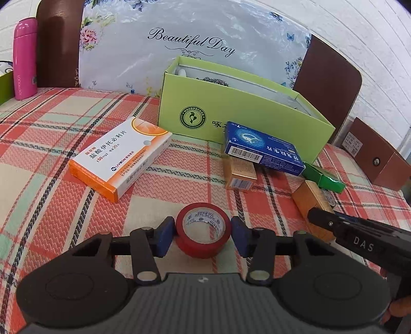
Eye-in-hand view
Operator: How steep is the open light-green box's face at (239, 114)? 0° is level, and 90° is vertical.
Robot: 90 degrees.
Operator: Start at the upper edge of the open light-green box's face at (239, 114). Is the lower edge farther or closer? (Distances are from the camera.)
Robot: Farther.
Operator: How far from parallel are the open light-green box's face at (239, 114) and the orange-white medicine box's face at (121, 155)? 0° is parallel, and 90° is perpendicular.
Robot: 89 degrees.
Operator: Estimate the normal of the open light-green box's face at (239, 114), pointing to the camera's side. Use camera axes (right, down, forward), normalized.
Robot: [0.01, 0.67, -0.74]
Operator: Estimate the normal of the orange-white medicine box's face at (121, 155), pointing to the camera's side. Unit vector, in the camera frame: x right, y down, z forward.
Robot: [0.27, -0.70, -0.66]
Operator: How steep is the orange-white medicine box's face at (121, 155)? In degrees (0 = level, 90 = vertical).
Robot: 2 degrees.
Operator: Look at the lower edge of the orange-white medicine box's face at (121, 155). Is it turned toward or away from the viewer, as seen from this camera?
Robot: Toward the viewer.
